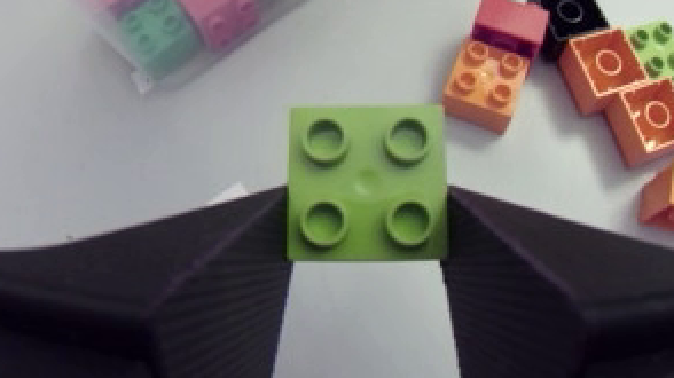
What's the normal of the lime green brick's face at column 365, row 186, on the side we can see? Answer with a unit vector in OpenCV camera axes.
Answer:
[-0.04, -0.10, -0.99]
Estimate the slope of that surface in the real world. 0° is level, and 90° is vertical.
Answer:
11°
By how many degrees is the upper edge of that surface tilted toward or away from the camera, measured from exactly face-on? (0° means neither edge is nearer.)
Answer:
6° away
